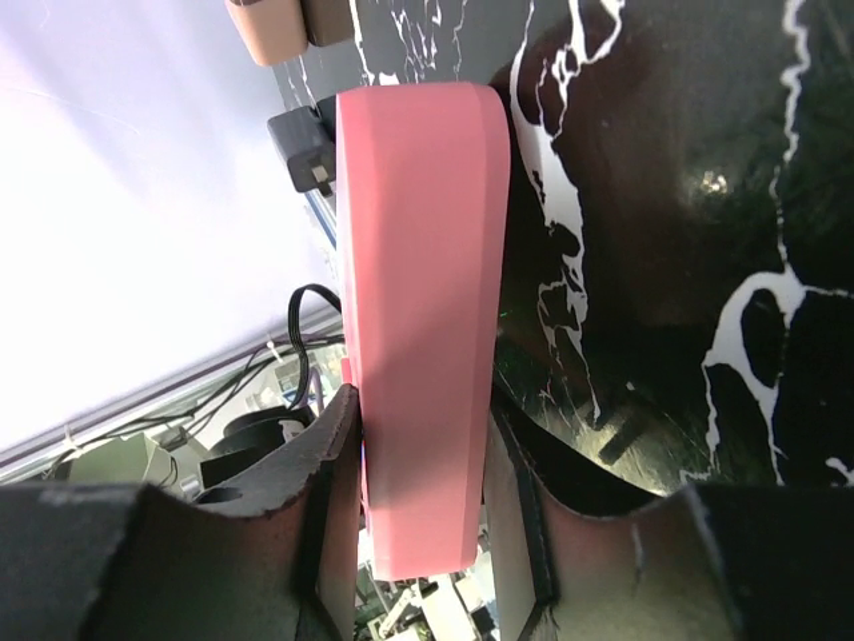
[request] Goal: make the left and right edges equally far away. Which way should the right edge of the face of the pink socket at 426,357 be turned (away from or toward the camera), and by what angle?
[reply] turn it 8 degrees toward the camera
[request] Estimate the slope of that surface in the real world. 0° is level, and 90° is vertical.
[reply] 74 degrees
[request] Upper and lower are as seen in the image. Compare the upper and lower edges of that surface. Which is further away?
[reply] lower
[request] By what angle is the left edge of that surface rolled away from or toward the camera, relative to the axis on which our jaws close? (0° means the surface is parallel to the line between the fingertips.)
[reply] 7 degrees toward
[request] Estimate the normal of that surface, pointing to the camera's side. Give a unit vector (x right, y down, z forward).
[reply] (0.12, 0.51, -0.85)
